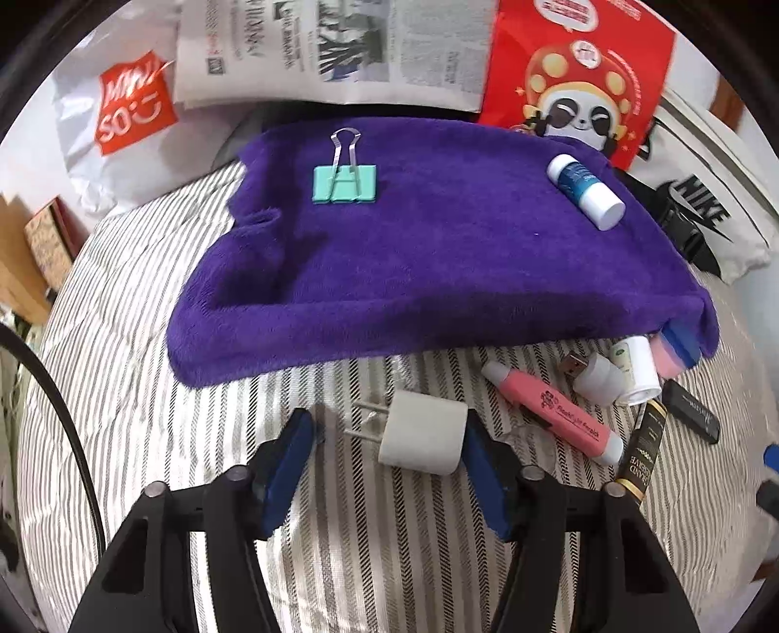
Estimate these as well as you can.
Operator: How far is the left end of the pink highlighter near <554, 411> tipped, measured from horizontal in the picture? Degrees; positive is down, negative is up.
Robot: -35
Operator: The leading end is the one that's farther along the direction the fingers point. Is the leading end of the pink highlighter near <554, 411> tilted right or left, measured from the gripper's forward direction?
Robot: Left
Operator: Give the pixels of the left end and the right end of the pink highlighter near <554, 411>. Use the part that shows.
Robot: <484, 364> and <621, 458>
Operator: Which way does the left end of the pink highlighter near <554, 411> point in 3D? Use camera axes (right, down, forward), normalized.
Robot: (-0.81, -0.51, 0.29)
